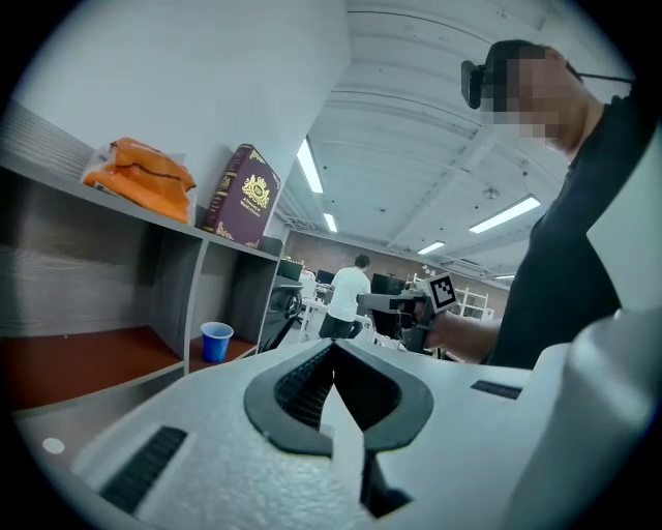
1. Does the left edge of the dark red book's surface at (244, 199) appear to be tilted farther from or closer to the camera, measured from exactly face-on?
closer
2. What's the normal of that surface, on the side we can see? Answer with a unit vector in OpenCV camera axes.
[0.95, 0.23, -0.22]
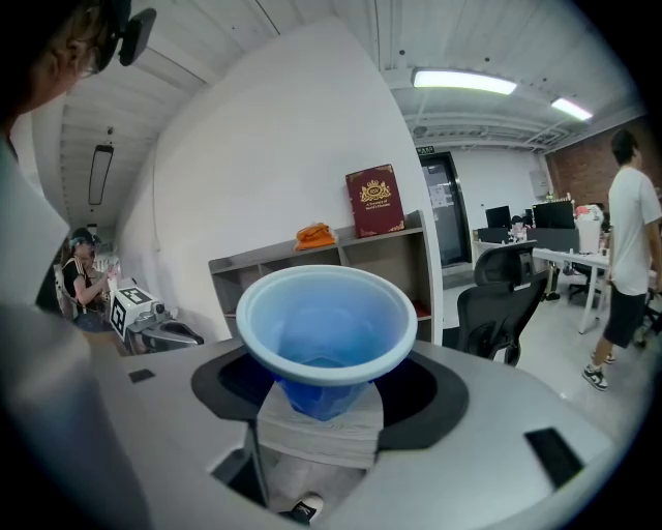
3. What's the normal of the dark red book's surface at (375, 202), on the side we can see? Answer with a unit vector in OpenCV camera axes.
[-0.31, 0.18, -0.93]
